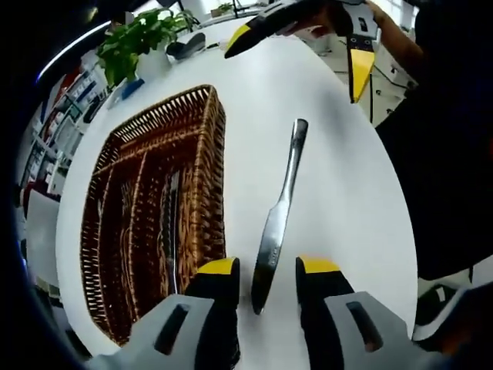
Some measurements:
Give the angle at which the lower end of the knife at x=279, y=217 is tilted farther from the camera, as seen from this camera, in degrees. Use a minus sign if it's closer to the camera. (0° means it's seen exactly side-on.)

-17

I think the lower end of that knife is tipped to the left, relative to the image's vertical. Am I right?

yes

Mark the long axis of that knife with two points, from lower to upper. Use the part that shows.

x=250, y=312 and x=302, y=119

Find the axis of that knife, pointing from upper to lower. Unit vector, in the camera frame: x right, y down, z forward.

[-0.31, 0.89, -0.33]

